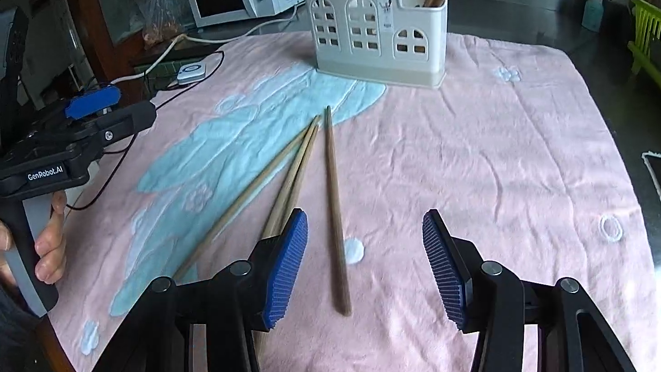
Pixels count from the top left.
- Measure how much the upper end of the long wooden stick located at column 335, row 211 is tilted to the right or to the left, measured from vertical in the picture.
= 5 degrees left
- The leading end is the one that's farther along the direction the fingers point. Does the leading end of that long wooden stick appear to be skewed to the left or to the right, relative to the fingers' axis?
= left
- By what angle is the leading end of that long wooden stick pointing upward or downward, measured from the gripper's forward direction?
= 26 degrees up
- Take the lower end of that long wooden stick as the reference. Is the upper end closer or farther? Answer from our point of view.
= farther
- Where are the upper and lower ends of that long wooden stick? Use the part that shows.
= column 327, row 106 and column 346, row 316
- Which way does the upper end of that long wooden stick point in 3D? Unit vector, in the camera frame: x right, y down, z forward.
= x=-0.05, y=-0.76, z=0.65
